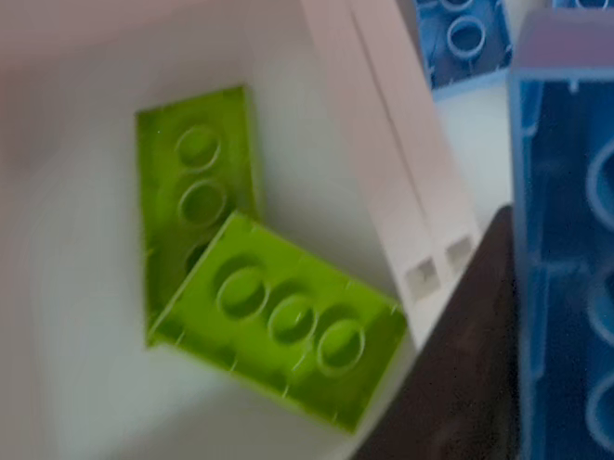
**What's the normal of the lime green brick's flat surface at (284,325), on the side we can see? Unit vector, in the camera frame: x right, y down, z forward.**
x=-0.07, y=0.12, z=-0.99

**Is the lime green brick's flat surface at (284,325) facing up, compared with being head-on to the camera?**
no

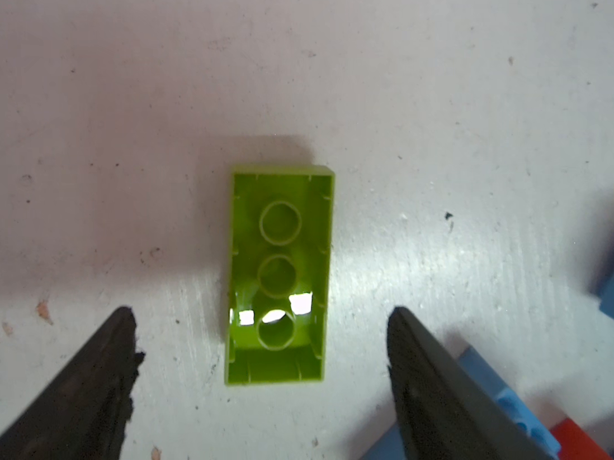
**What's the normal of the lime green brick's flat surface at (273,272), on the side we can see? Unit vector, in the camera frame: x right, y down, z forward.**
x=0.21, y=0.37, z=-0.90

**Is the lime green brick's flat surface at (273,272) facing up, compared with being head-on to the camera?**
no

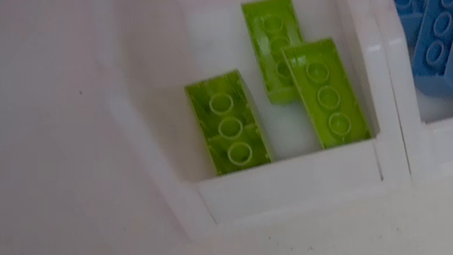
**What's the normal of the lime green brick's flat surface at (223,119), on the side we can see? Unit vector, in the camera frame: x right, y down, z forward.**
x=-0.34, y=-0.54, z=-0.77

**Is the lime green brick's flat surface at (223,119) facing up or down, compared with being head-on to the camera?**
up

